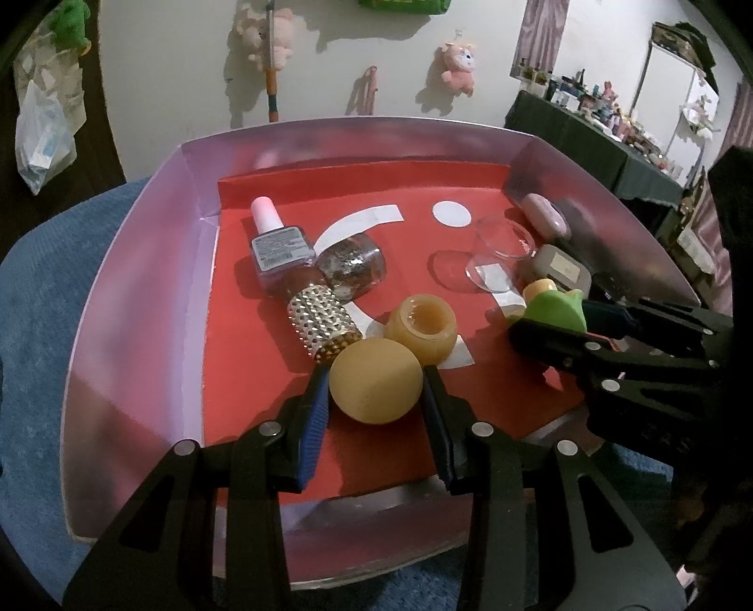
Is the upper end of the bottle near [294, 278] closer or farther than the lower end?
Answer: Farther.
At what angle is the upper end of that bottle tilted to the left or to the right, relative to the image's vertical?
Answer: 29° to the left.
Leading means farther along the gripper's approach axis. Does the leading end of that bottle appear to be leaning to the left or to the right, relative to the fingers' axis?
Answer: To the left.
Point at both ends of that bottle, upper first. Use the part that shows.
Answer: [253, 200] and [339, 356]
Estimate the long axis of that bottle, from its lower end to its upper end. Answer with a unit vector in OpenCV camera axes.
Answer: x=-0.52, y=-0.69, z=0.50
